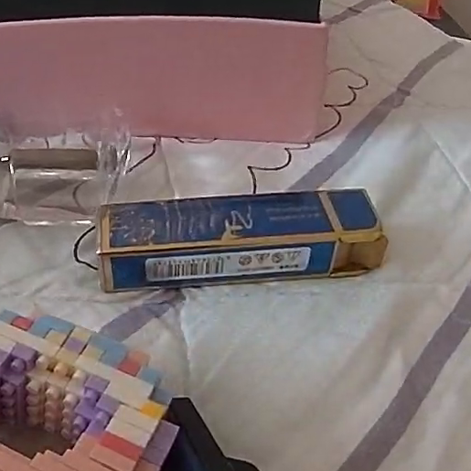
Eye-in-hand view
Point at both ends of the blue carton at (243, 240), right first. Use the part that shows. (386, 231) and (97, 249)
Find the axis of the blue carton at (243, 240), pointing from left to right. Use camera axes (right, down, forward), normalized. x=0.98, y=-0.06, z=0.17
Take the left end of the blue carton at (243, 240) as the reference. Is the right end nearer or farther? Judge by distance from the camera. farther
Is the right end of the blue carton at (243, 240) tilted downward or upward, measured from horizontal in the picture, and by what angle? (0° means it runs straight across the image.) upward by 3°
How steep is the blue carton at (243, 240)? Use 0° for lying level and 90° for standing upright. 2°
